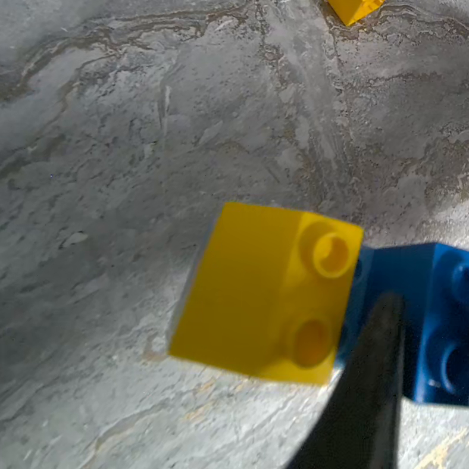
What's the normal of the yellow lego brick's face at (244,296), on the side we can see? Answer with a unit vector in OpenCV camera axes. x=-0.62, y=-0.15, z=-0.77
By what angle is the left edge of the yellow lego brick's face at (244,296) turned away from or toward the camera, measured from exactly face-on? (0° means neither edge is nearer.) 37° away
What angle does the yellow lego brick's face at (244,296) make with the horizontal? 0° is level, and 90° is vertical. 44°
